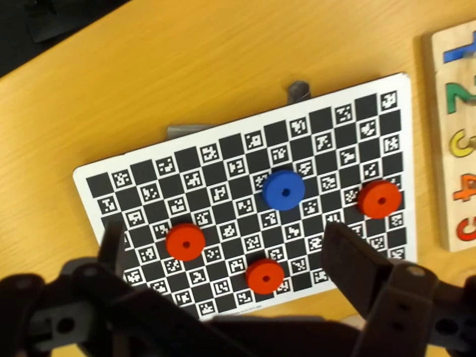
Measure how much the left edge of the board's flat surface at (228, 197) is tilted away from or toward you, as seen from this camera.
16° toward.

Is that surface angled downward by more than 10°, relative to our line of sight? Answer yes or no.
Yes.

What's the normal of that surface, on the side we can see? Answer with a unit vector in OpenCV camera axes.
(0.27, 0.33, -0.90)

